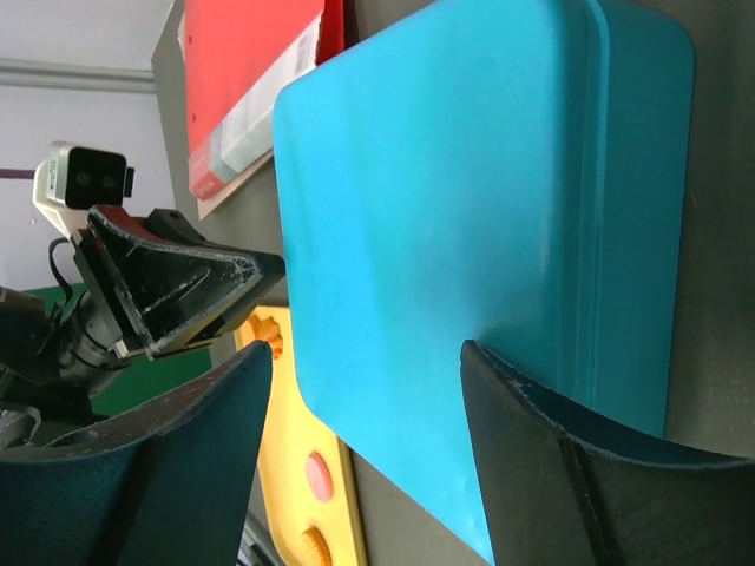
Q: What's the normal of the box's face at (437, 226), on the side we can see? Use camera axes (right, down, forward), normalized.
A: x=-0.83, y=0.16, z=-0.53
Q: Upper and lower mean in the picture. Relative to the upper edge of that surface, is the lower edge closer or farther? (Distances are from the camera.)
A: Farther
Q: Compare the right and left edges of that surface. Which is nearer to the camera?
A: The right edge
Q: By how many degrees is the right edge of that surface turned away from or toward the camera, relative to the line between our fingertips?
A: 57 degrees toward the camera
